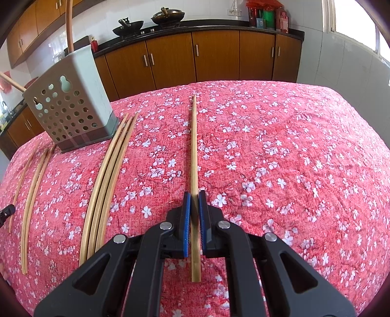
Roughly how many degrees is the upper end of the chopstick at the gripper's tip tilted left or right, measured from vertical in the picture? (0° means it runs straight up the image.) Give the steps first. Ends: upper (194, 94); lower (195, 282)
Result: 0°
